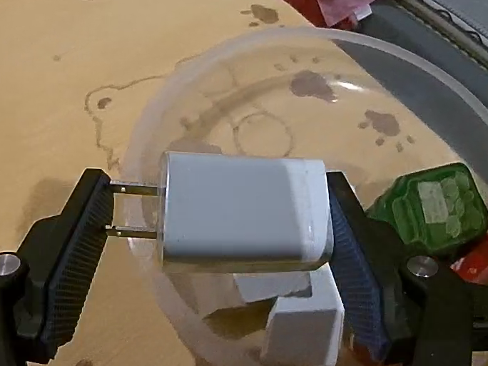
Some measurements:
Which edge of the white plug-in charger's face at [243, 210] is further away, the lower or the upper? Upper
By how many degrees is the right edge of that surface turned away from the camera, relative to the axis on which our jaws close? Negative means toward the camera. 3
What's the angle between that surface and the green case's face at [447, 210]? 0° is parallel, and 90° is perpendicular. 10°
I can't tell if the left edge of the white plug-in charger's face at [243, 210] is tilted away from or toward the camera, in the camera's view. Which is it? Toward
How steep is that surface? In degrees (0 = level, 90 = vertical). 8°
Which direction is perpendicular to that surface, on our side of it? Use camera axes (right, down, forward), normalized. x=0.13, y=-0.40, z=-0.91
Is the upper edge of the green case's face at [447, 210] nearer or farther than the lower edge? Farther
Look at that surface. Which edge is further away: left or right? Right
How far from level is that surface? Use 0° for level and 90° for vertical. 13°
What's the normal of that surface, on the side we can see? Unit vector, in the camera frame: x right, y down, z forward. x=0.31, y=-0.35, z=-0.88
